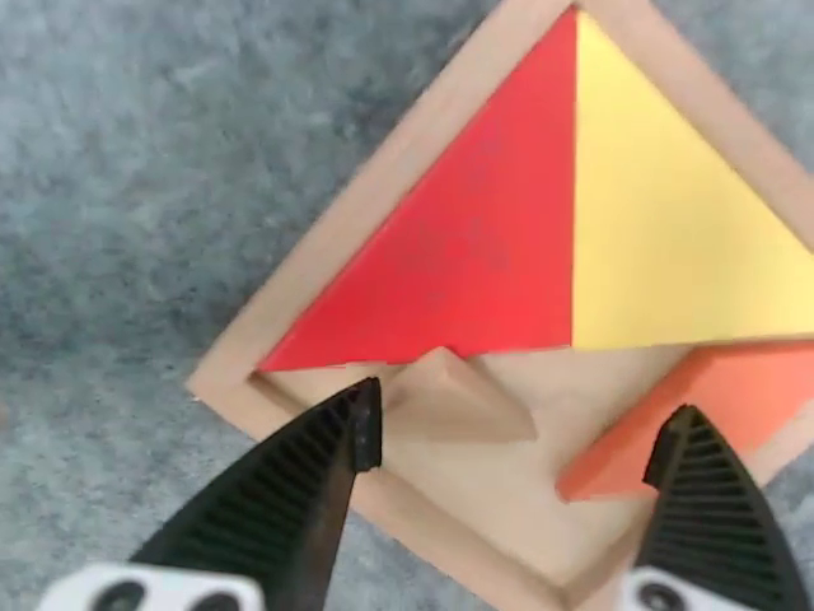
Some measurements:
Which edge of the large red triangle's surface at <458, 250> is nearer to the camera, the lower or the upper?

upper

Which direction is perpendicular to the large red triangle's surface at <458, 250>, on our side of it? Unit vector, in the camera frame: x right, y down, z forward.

(0.00, 0.29, -0.96)

